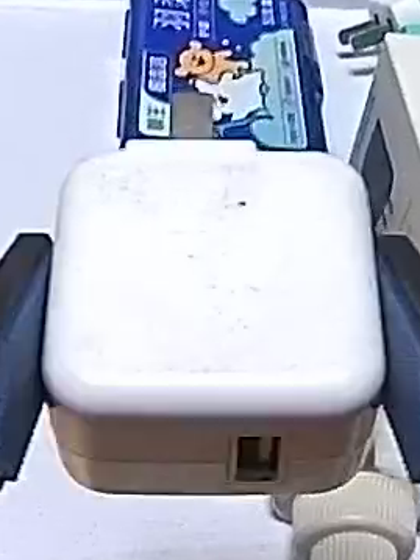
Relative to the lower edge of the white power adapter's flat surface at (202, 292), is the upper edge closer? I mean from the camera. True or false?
False.
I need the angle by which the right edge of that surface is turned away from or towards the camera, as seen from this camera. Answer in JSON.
{"direction": "towards", "degrees": 2}
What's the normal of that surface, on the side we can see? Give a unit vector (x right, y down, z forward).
(-0.02, -0.60, -0.80)
